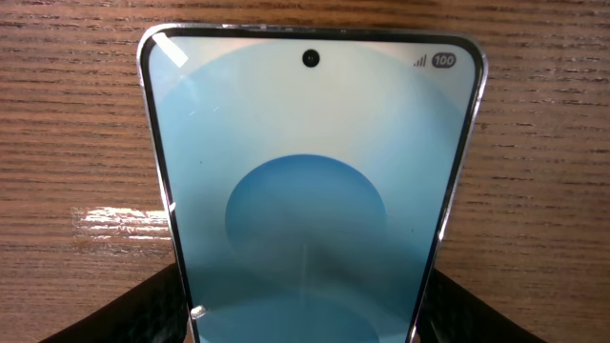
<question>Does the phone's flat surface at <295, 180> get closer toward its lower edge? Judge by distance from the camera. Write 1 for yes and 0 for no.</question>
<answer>0</answer>
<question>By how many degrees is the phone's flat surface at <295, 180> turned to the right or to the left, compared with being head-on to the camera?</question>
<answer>3 degrees left.</answer>
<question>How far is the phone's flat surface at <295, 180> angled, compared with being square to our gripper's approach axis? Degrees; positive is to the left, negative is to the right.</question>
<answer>1</answer>
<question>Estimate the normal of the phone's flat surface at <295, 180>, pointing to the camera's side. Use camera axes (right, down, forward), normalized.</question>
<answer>(-0.02, 0.42, -0.91)</answer>
